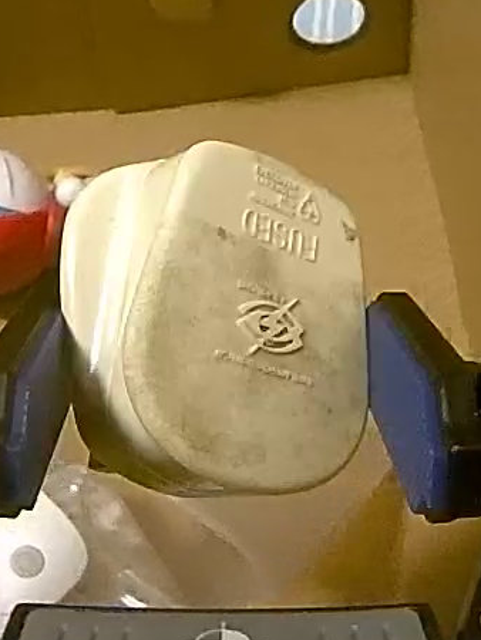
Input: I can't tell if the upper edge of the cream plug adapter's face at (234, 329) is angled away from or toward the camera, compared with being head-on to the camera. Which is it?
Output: away
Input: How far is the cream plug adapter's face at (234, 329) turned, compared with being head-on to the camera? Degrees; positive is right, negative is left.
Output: 36
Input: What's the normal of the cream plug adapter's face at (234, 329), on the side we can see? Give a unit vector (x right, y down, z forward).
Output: (0.58, -0.20, -0.79)
